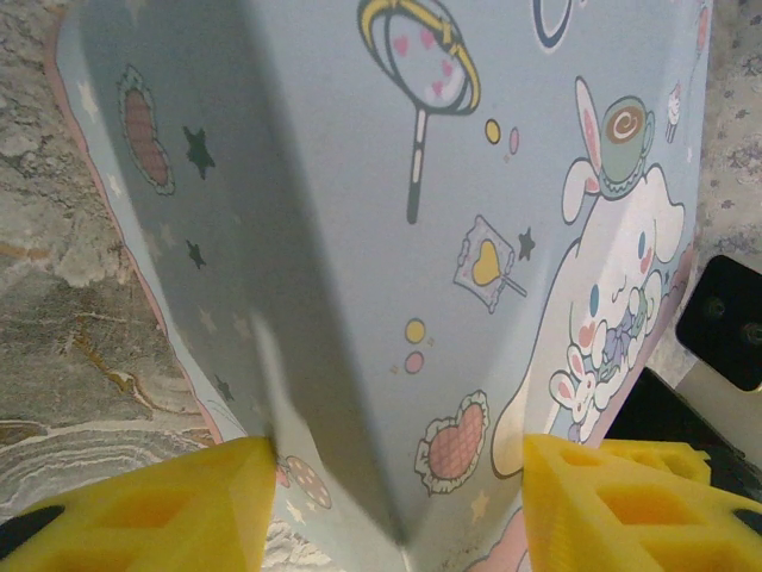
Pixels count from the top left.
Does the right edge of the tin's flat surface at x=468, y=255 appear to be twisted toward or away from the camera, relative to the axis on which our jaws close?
away
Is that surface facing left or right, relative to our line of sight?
right
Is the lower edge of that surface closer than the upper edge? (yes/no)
no
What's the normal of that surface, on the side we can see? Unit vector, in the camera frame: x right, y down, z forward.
[0.68, 0.15, -0.72]
